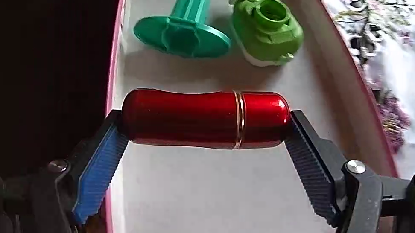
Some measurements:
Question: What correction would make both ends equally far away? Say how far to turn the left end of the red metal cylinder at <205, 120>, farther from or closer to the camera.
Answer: turn it farther from the camera by 4 degrees

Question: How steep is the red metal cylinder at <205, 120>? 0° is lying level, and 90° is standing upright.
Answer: 0 degrees

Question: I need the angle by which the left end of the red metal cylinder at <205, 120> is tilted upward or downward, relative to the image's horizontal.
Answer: upward by 2 degrees

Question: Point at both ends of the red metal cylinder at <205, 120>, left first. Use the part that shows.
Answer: <120, 115> and <289, 120>

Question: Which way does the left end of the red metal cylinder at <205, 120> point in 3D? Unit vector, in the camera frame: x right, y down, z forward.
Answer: x=-1.00, y=-0.03, z=-0.07

